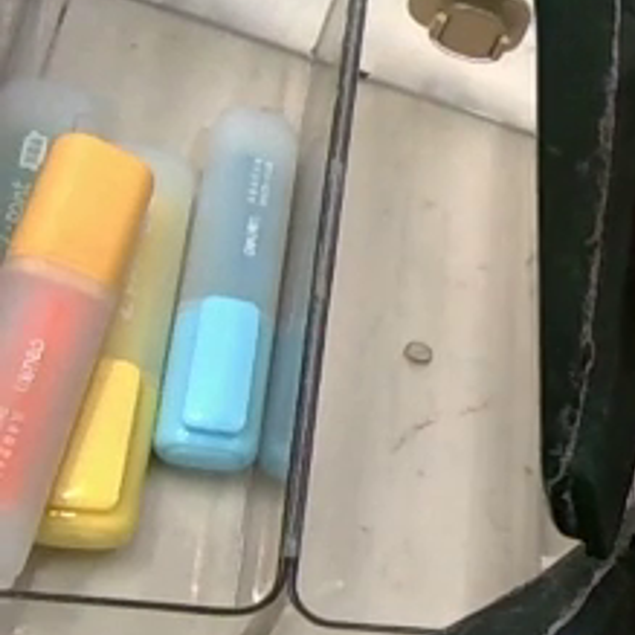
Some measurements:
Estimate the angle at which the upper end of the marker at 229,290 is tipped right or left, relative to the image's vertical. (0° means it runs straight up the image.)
9° right
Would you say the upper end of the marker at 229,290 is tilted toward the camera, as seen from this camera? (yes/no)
No
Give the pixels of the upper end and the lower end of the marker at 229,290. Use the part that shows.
258,110 and 202,470
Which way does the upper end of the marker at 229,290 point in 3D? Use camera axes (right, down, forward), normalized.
x=0.08, y=-0.79, z=0.60
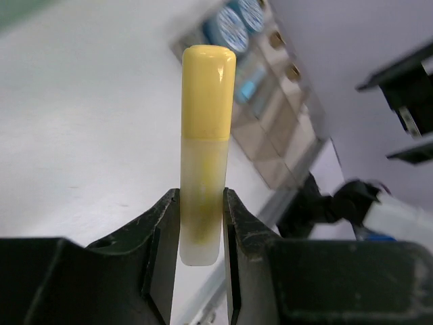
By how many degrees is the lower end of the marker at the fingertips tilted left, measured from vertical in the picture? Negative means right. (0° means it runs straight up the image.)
2
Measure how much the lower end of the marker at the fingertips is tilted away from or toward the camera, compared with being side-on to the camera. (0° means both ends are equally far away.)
24° away
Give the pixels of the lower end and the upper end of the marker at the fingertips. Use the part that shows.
199,266 and 208,45
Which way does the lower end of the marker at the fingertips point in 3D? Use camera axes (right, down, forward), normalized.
x=-0.05, y=0.93, z=0.36
